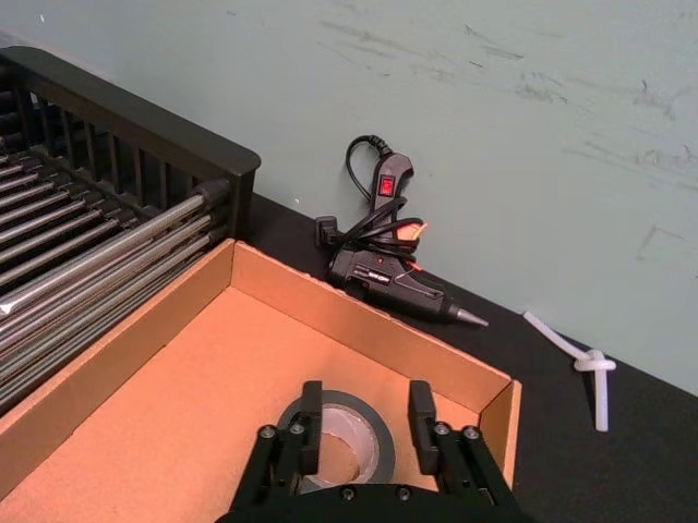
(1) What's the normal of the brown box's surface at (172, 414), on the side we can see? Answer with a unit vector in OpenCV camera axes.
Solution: x=0.24, y=-0.75, z=-0.62
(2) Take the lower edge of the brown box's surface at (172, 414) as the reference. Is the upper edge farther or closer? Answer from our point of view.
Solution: farther
